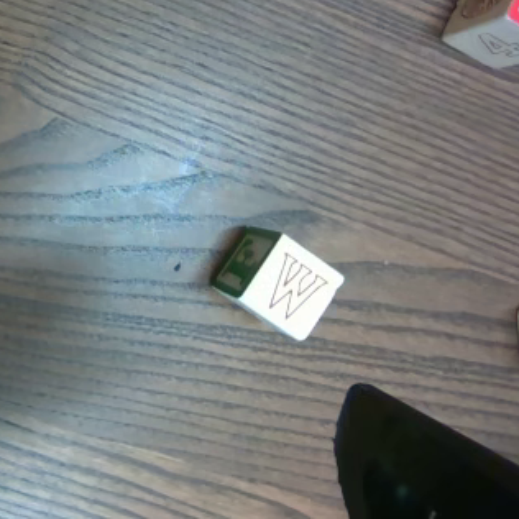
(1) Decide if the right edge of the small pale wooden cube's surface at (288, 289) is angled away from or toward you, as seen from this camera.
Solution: Away from me.
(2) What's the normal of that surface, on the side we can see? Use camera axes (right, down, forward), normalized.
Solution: (0.43, 0.12, -0.89)
